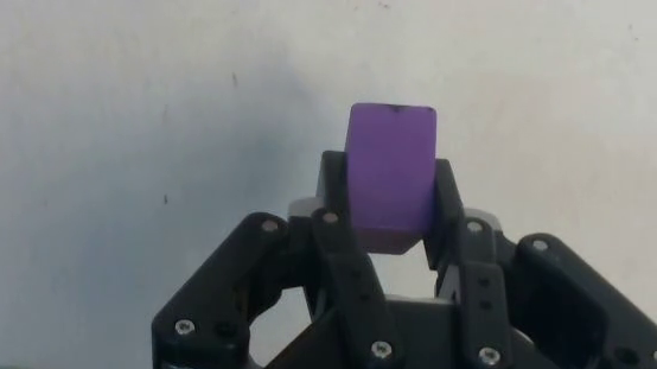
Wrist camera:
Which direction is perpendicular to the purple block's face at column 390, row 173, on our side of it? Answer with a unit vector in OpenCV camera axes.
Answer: [0.07, -0.33, -0.94]
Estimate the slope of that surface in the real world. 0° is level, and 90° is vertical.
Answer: 46°
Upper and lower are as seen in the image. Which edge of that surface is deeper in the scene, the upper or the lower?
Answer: upper
